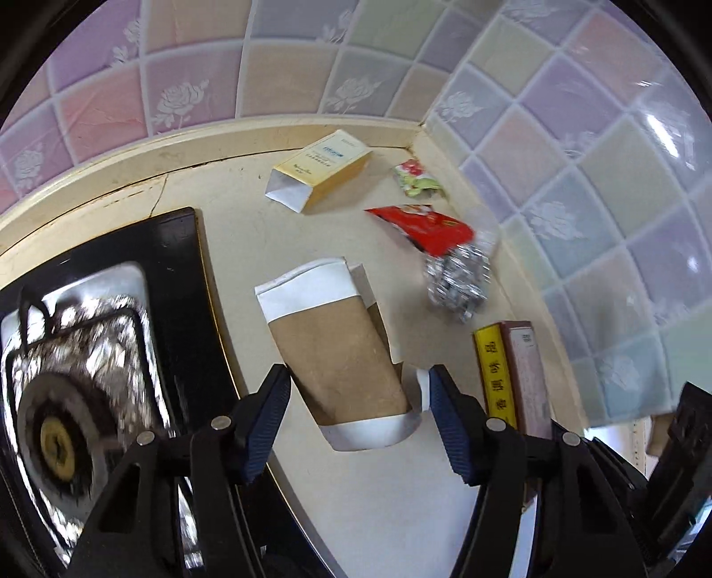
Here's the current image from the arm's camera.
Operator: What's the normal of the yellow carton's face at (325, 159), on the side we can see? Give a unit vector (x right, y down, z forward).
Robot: x=0.30, y=-0.44, z=-0.85
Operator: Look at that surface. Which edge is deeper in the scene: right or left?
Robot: right
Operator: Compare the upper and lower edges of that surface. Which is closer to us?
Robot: lower
